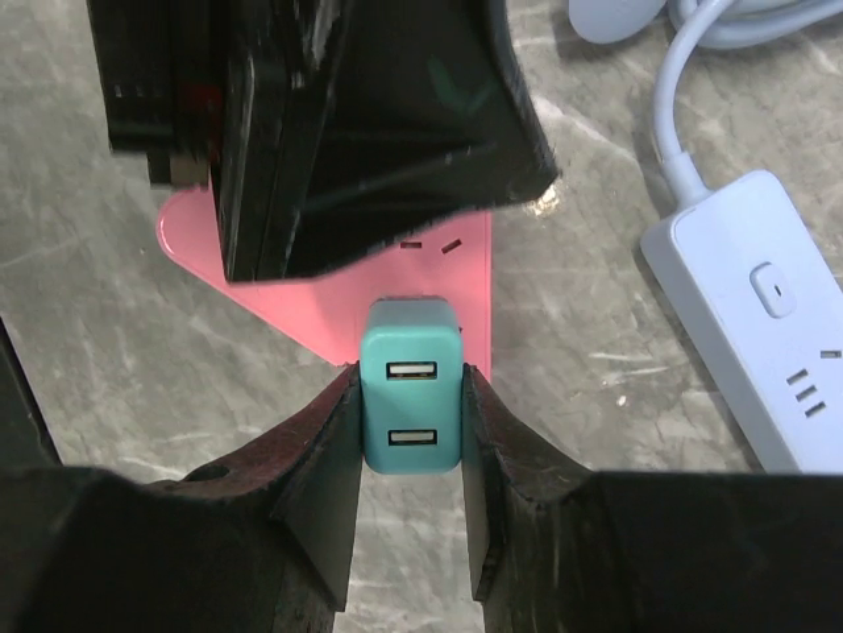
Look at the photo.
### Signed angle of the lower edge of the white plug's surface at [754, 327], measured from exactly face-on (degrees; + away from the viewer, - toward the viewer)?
2

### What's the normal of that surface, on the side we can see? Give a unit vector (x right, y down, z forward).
[-0.01, 0.01, -1.00]

